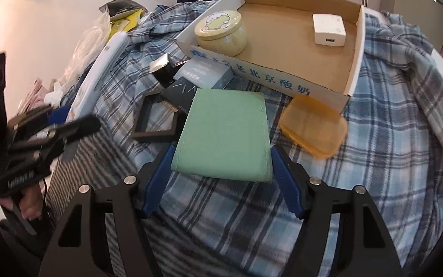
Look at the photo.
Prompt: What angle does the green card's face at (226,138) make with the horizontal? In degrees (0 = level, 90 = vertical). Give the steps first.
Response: Normal (right, down, forward): (0.00, -0.58, -0.81)
Up: (-0.32, -0.36, -0.88)
Result: 23°

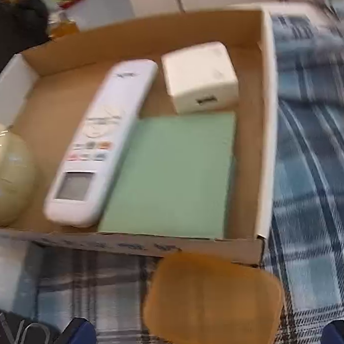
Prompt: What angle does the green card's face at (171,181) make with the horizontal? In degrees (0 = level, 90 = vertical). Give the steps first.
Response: Normal (right, down, forward): (-0.26, -0.60, -0.75)
Up: (-0.26, -0.55, -0.79)
Result: 4°

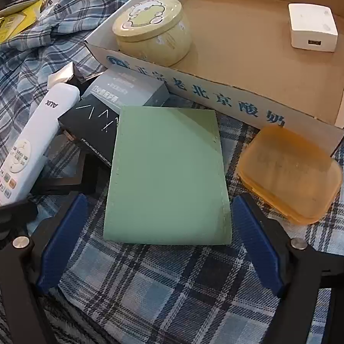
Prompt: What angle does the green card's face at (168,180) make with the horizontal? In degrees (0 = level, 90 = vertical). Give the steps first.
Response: Normal (right, down, forward): (0.11, -0.46, -0.88)
Up: (-0.27, -0.38, -0.88)
Result: 22°

